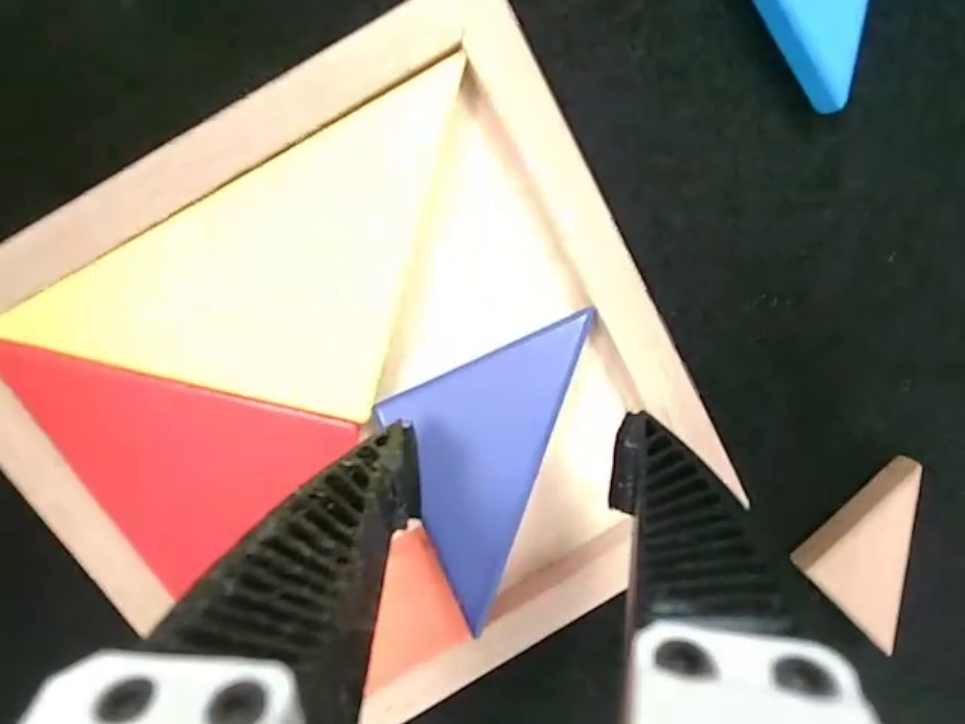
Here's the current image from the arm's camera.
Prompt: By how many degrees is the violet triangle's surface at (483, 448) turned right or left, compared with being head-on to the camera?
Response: Right by 8°

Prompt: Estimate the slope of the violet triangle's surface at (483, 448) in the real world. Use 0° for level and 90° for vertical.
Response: 4°

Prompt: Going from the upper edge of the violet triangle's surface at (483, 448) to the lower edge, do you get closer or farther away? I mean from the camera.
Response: Farther away

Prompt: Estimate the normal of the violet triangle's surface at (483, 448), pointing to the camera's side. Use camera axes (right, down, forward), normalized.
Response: [0.13, 0.17, -0.98]

